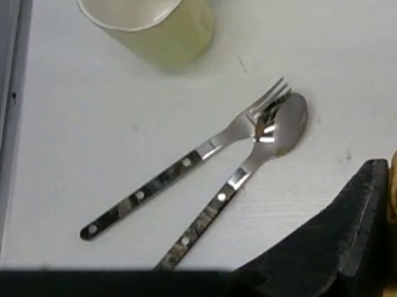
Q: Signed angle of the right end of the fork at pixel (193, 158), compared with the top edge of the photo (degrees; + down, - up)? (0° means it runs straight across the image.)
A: -36
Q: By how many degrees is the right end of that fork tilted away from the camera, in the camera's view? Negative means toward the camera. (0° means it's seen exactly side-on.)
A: -5
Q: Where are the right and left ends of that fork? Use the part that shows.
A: (290, 88) and (82, 238)
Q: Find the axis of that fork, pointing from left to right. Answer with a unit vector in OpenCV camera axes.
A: (0.80, -0.60, -0.06)
